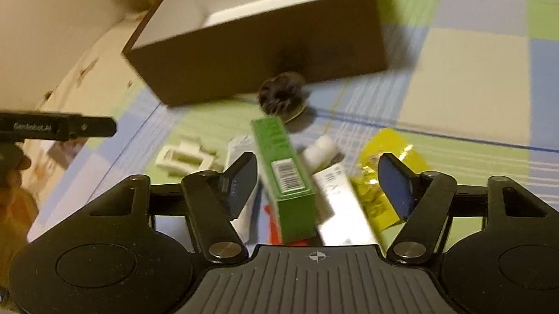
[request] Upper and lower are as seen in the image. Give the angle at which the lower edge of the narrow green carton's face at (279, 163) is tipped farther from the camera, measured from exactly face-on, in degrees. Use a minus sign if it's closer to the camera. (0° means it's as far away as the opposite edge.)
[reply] -49
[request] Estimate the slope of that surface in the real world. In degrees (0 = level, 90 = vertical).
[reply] 24°
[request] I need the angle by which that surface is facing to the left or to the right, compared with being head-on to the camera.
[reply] 9° left
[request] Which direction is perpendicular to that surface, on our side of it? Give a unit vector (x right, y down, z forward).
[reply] [-0.10, -0.77, -0.64]
